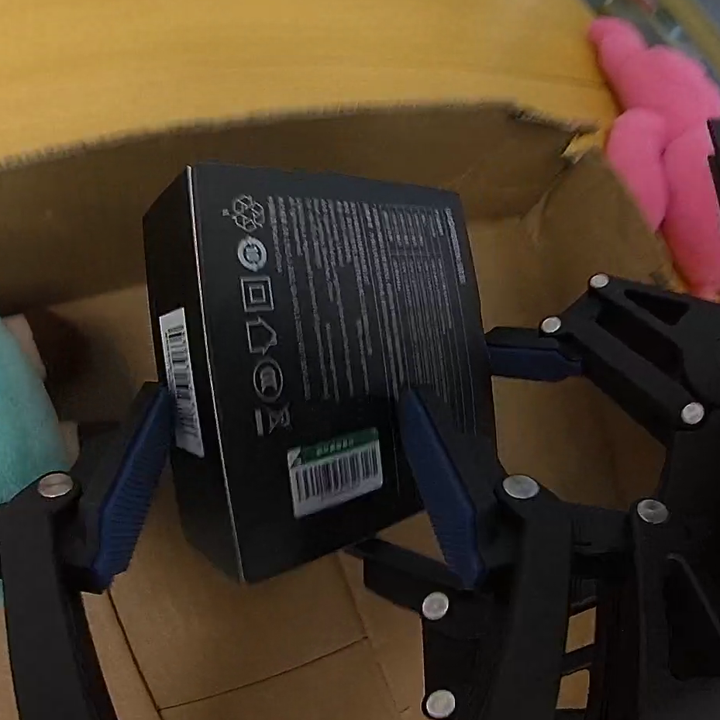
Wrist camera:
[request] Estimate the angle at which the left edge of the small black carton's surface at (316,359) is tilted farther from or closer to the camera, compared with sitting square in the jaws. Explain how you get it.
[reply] Normal (right, down, forward): (0.62, -0.04, -0.78)
Line between the fingertips: (0.99, -0.01, 0.17)
Result: 29 degrees closer to the camera
